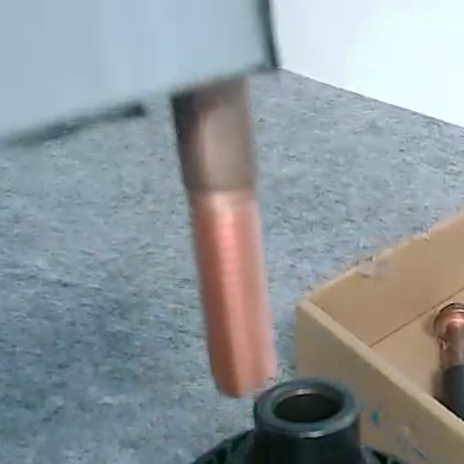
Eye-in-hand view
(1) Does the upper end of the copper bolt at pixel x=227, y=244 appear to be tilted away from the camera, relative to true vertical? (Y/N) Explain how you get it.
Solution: Ends: upper x=205, y=81; lower x=247, y=394
Axis, lower to upper (right, down, forward): x=-0.11, y=-0.96, z=-0.26
Up: x=-0.06, y=-0.83, z=-0.55
Result: Y
